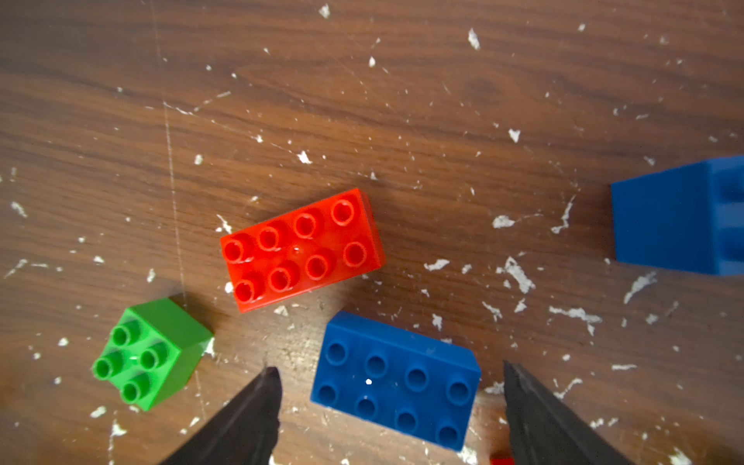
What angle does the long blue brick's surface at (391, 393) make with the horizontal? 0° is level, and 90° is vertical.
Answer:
3 deg
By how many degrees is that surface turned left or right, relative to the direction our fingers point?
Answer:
7 deg left
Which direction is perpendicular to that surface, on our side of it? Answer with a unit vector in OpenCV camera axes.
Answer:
x=-0.15, y=-0.05, z=-0.99
